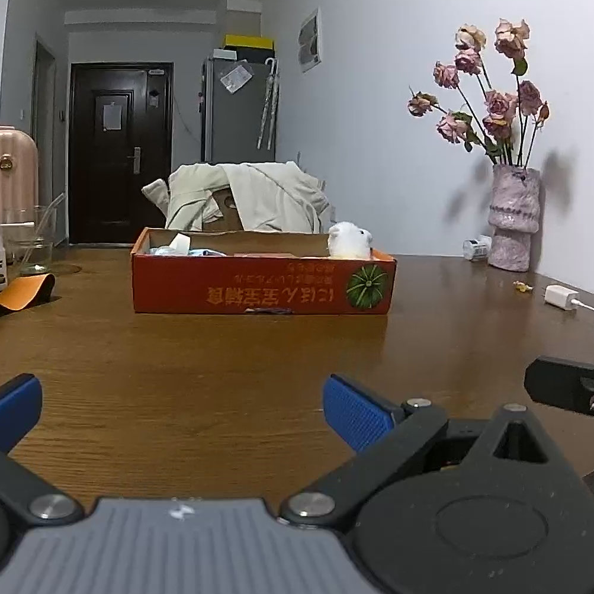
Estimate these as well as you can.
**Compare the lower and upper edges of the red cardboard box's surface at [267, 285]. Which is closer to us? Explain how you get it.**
Normal (right, down, forward): x=0.25, y=0.33, z=-0.91
Result: upper

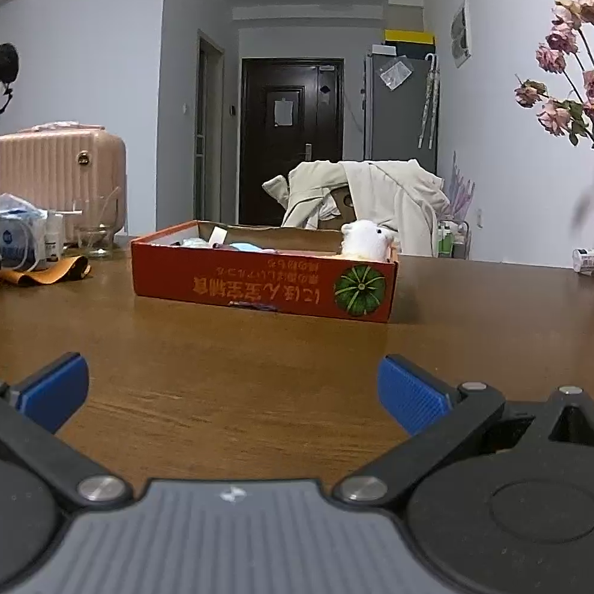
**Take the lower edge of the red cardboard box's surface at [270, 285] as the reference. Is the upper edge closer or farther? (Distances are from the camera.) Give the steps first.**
Normal (right, down, forward): x=-0.16, y=0.33, z=-0.93
Result: closer

